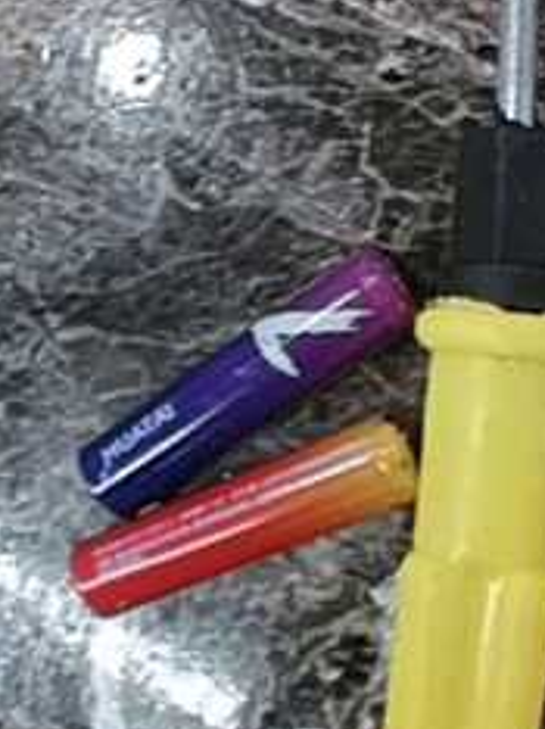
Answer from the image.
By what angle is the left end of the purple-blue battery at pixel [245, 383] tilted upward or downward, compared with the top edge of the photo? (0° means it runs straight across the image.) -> 36° downward
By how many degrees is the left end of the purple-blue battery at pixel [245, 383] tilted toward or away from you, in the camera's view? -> 16° away from me
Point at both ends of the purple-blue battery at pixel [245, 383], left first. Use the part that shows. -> [94, 495] and [397, 273]
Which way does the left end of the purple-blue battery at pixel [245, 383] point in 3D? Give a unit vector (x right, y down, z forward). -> [-0.78, 0.57, 0.24]
